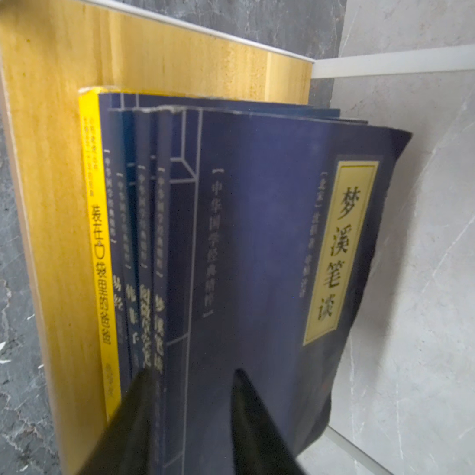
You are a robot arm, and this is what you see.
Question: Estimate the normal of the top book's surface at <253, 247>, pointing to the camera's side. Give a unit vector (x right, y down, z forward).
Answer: (0.68, 0.31, -0.67)

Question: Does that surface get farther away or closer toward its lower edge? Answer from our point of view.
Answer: farther away

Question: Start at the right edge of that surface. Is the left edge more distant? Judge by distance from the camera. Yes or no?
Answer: no

